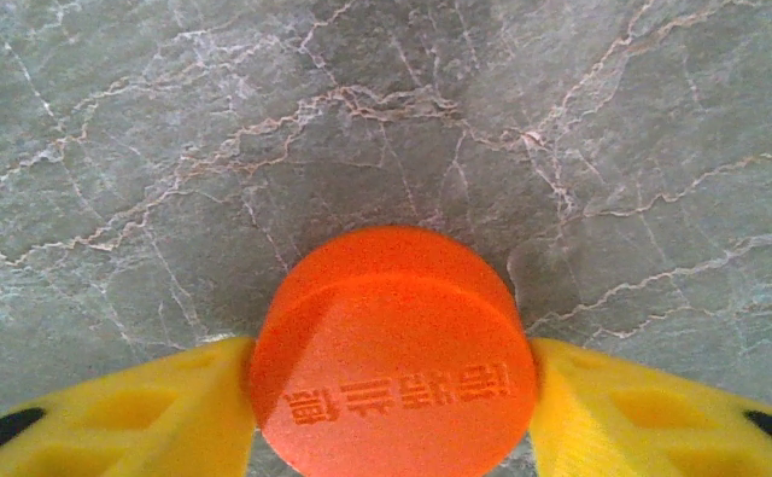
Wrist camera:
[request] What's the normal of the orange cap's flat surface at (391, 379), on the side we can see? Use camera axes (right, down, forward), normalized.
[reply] x=-0.03, y=0.40, z=-0.92
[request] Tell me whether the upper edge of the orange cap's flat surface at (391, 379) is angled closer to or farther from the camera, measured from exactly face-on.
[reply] Closer
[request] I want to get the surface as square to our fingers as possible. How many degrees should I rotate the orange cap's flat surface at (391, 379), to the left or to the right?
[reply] Turn it right by 1°
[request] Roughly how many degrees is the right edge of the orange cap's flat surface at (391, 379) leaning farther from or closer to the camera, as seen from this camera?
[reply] Closer by 1°
